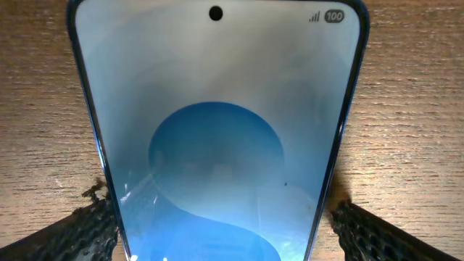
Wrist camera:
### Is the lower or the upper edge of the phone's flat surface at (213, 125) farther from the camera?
the lower edge

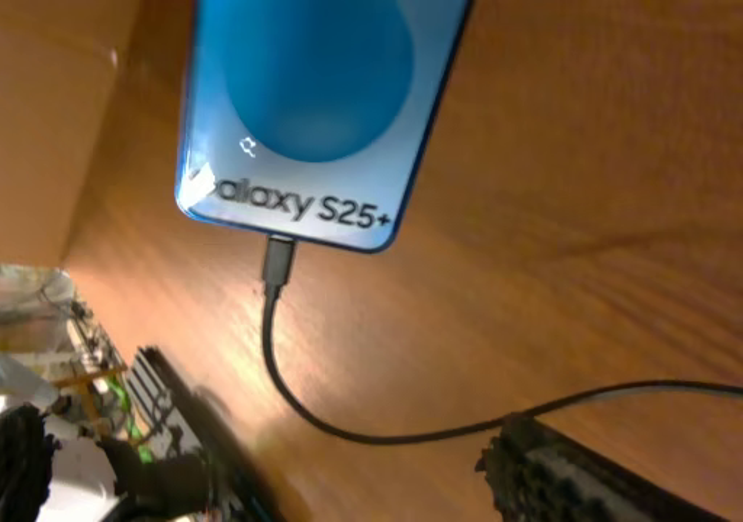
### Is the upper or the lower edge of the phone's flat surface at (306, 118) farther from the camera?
the lower edge

